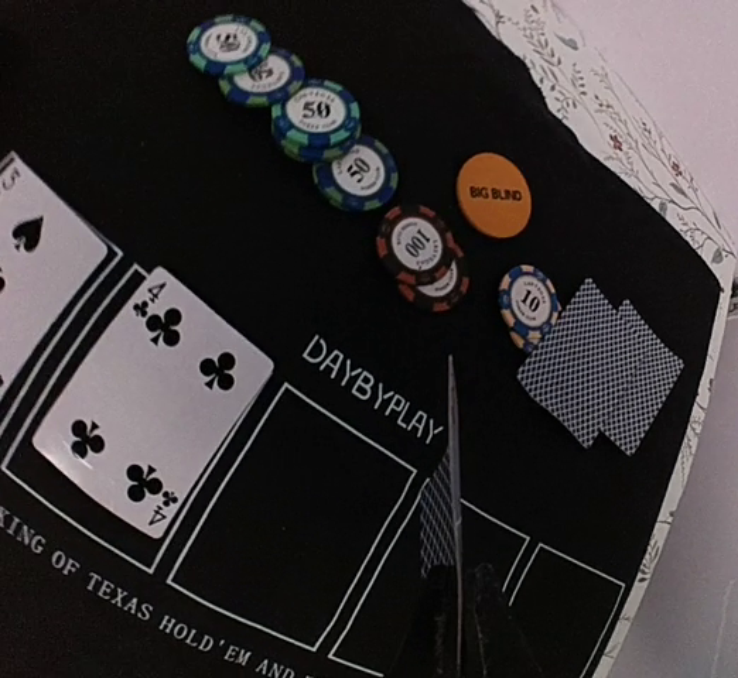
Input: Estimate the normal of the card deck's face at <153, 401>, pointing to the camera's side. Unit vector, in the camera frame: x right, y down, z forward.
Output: x=0.40, y=-0.12, z=-0.91
